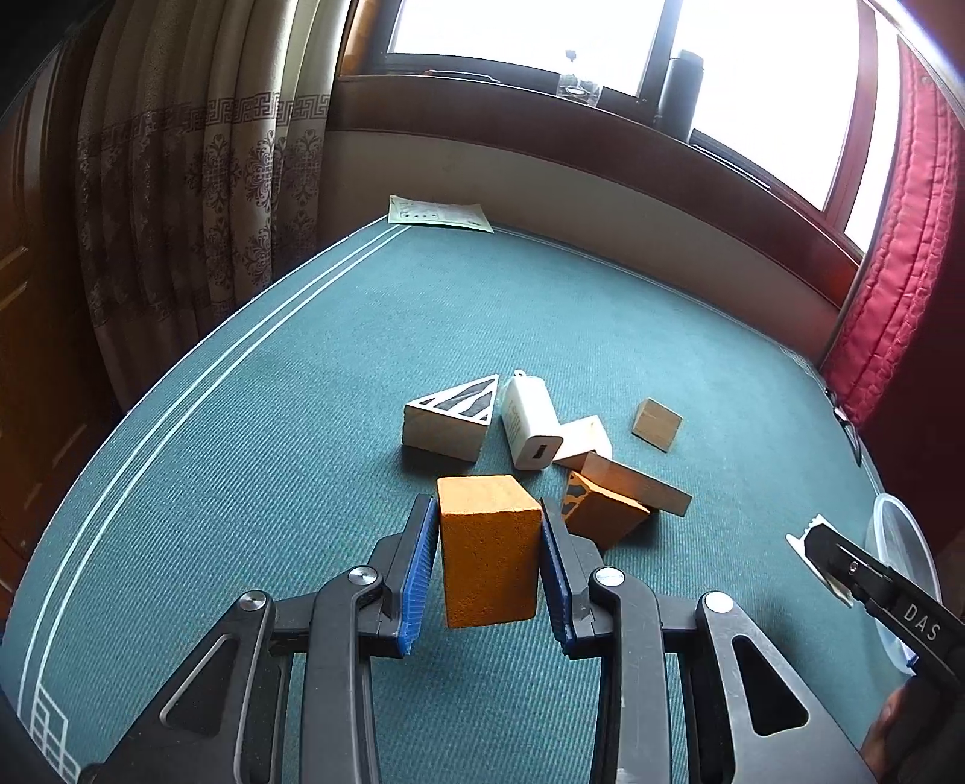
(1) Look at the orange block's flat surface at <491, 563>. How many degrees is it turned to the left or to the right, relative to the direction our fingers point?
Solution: 6 degrees right.
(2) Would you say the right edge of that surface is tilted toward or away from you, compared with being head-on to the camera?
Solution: Away.
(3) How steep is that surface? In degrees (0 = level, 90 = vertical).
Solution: 48 degrees.
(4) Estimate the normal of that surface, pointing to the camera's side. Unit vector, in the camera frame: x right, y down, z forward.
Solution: x=0.12, y=0.00, z=-0.99
